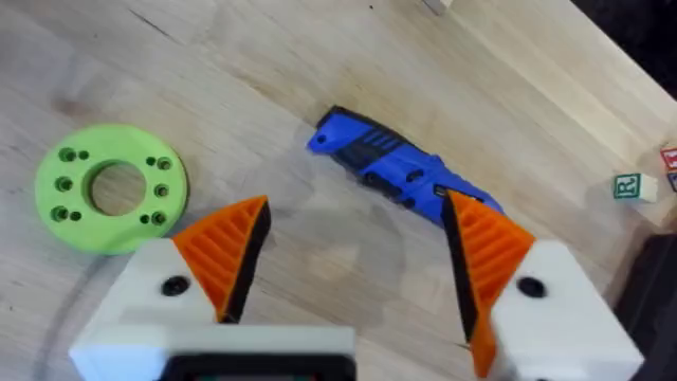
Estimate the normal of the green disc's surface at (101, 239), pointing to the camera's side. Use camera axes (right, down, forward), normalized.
(0.34, -0.07, -0.94)
